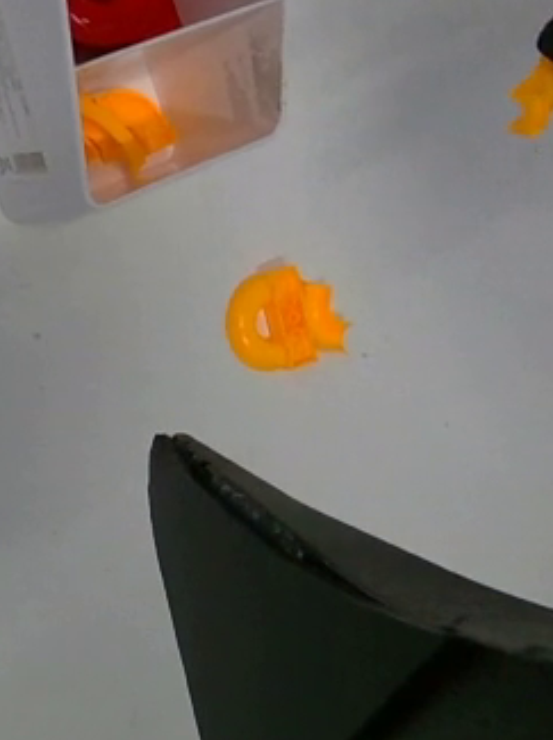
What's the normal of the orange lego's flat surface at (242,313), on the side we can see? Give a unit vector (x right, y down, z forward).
x=0.50, y=0.08, z=-0.86
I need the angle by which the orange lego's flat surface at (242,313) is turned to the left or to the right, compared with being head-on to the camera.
To the right by 28 degrees.
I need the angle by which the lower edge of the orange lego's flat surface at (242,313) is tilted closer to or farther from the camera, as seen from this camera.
Farther from the camera by 1 degree.
